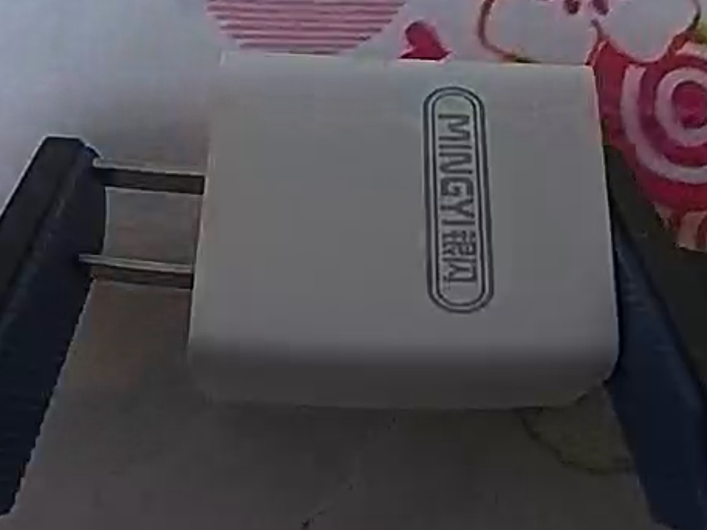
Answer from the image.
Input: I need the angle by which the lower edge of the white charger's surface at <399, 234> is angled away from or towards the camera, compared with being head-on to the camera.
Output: towards the camera by 19 deg
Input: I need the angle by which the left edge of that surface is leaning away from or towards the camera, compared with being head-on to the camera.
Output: towards the camera by 5 deg
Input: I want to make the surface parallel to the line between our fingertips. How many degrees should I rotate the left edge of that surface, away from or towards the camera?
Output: 0 deg
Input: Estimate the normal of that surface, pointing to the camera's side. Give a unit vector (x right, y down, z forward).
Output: [0.04, -0.29, -0.96]
